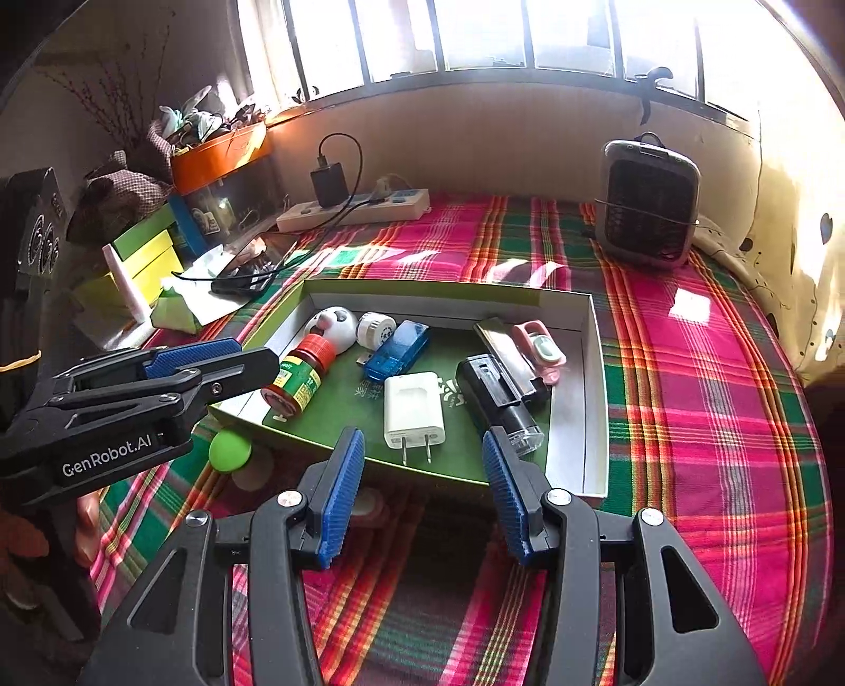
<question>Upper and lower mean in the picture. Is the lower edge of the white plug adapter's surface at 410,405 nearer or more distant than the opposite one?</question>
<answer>nearer</answer>
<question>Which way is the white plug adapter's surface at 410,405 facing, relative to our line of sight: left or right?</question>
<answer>left</answer>
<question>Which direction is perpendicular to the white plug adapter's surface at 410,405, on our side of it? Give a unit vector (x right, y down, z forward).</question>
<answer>[-0.11, -0.72, -0.69]</answer>
